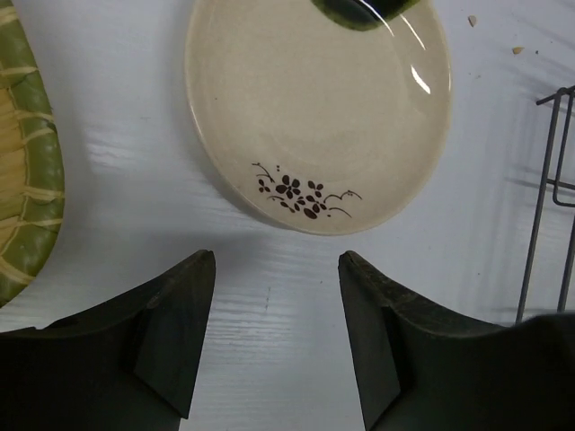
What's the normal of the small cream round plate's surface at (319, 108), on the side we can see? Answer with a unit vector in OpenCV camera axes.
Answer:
[0.38, 0.07, -0.92]
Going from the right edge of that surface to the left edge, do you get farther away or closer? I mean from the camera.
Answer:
closer
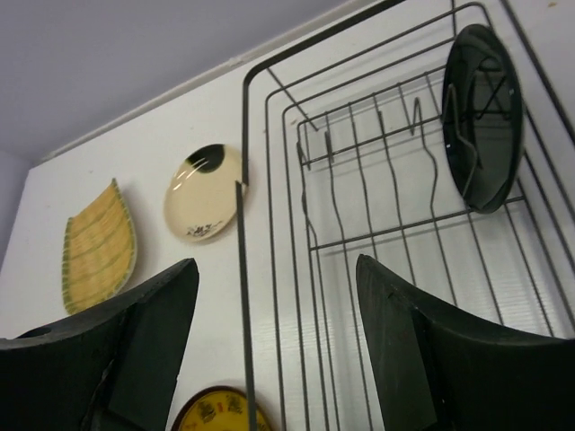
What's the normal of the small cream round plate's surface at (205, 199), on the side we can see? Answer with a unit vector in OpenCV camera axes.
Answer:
[-0.46, -0.34, -0.82]
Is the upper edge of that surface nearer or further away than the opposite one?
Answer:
further away
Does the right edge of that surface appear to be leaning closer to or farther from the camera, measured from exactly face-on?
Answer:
closer to the camera
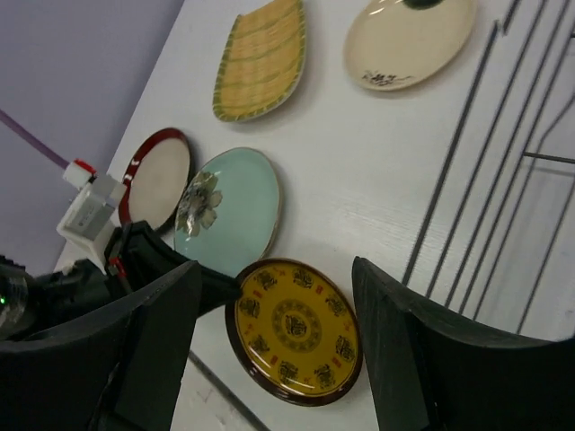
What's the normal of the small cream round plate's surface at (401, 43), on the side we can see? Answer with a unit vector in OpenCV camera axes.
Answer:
[-0.57, -0.27, -0.78]
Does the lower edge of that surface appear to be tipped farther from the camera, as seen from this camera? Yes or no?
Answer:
no
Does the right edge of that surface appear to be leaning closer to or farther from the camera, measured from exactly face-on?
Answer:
closer to the camera
